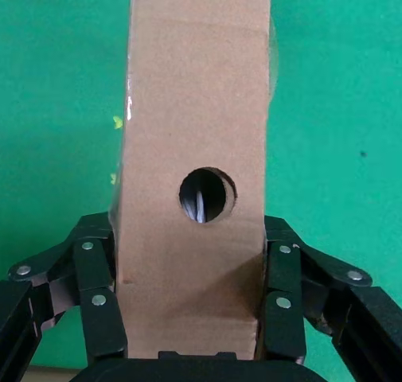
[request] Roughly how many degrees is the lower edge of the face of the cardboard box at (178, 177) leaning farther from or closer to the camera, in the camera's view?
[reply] 4 degrees closer.
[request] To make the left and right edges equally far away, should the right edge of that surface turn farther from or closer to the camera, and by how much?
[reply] Turn it 7 degrees closer to the camera.
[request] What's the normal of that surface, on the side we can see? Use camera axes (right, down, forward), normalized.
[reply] [0.19, -0.02, -0.98]
